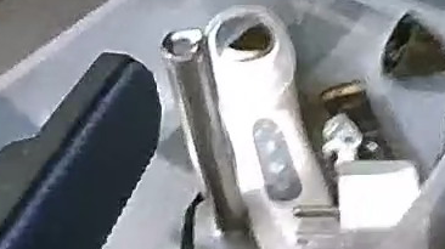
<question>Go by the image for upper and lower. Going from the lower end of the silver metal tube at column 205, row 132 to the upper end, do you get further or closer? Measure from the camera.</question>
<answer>Closer</answer>
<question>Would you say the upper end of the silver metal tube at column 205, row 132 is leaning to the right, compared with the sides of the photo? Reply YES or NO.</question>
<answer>NO</answer>
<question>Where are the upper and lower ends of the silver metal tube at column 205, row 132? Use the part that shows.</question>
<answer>column 180, row 29 and column 235, row 234</answer>
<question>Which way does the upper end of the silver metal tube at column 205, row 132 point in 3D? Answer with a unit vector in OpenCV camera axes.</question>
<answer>x=-0.15, y=-0.67, z=-0.73</answer>
